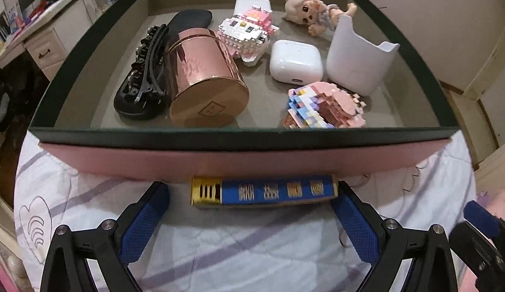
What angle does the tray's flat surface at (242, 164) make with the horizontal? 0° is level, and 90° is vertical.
87 deg
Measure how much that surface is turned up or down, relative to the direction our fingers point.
42 deg down
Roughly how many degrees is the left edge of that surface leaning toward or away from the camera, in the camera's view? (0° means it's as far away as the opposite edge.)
3 deg toward
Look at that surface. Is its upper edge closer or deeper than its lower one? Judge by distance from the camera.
Closer
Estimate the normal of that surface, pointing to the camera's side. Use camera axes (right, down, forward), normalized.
x=0.04, y=0.89, z=-0.45
